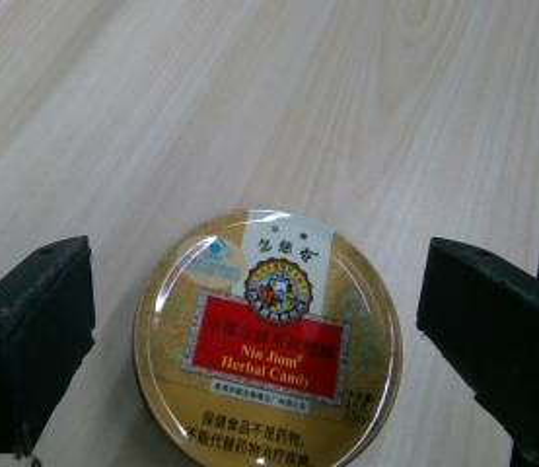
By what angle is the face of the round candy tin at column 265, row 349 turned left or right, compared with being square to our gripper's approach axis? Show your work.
Normal (right, down, forward): x=0.20, y=-0.36, z=-0.91
Fingers: x=-0.11, y=-0.30, z=0.95
Result: 7 deg right.
